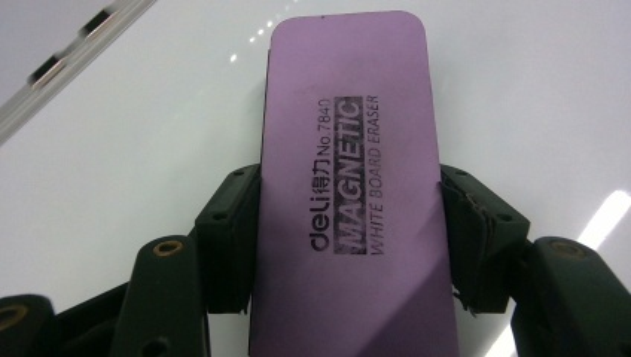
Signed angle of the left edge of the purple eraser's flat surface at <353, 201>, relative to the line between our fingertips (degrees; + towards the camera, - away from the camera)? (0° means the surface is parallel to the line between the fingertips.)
-5

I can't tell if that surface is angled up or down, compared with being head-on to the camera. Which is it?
Up

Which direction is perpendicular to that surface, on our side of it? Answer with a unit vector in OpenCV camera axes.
[-0.09, -0.31, -0.95]

